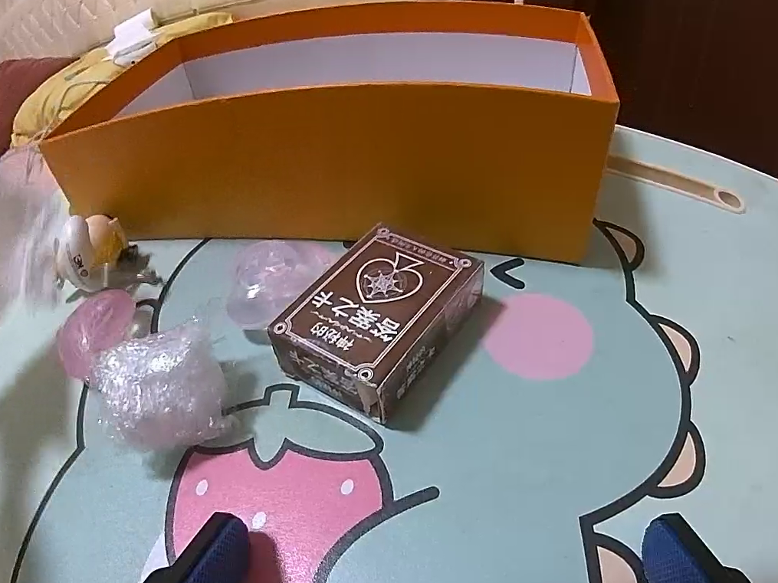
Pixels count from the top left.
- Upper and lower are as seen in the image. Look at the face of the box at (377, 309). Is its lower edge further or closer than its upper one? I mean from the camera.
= Closer.
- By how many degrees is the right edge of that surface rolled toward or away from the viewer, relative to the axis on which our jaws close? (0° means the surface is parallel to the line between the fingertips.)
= 0°.
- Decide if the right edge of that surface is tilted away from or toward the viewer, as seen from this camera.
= Toward the viewer.
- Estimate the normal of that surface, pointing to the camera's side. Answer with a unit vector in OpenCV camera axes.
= x=-0.08, y=-0.70, z=-0.71
